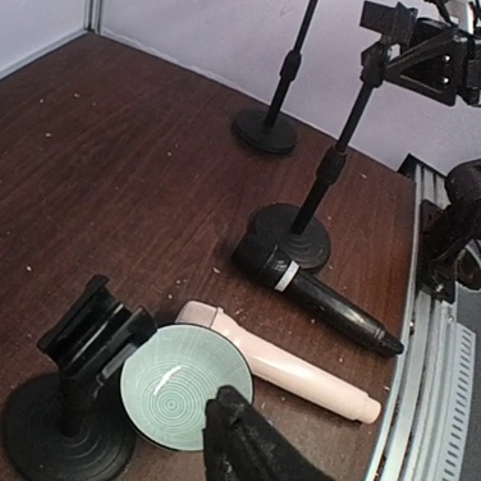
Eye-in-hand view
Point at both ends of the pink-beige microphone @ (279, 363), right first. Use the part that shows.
(376, 420) and (184, 305)
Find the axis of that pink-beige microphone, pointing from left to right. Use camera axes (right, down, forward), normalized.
x=0.85, y=0.52, z=0.11
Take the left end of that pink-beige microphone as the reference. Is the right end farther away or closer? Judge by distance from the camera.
Farther away
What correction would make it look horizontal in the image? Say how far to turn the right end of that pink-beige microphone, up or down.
Turn it 31 degrees up
